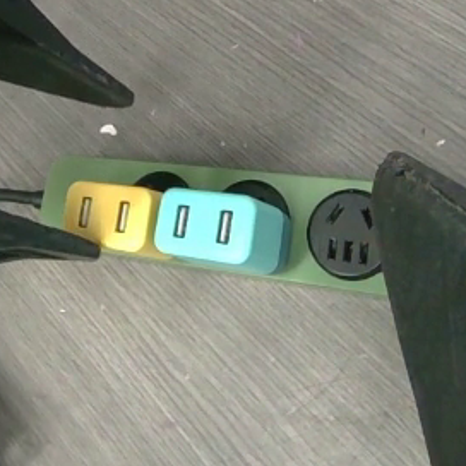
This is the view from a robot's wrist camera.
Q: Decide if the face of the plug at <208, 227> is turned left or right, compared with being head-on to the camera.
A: left
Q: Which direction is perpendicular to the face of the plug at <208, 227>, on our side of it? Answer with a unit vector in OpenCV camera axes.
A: (-0.36, -0.09, -0.93)
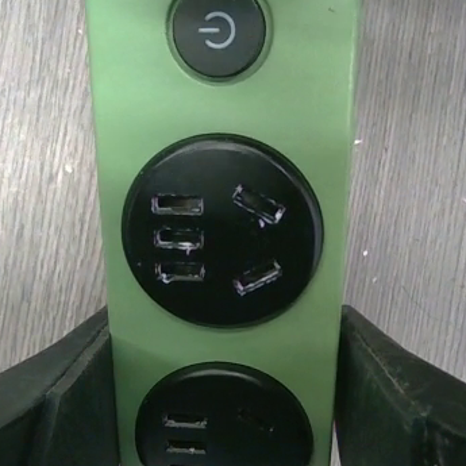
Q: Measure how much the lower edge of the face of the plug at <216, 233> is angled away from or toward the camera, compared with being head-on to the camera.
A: away from the camera by 17 degrees
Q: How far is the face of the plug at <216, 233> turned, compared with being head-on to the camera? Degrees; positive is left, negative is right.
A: 5
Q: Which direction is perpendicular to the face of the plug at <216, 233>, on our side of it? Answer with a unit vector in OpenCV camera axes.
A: (-0.05, 0.29, -0.95)
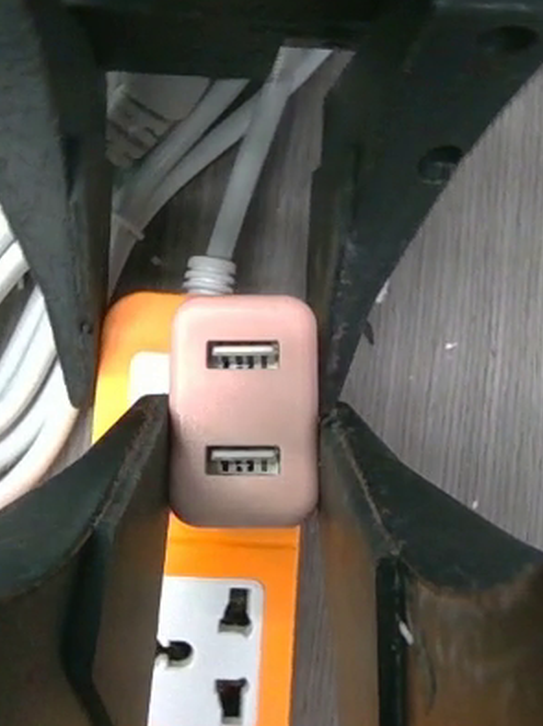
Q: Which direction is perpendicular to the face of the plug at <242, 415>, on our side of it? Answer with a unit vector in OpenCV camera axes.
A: (0.00, -0.05, -1.00)
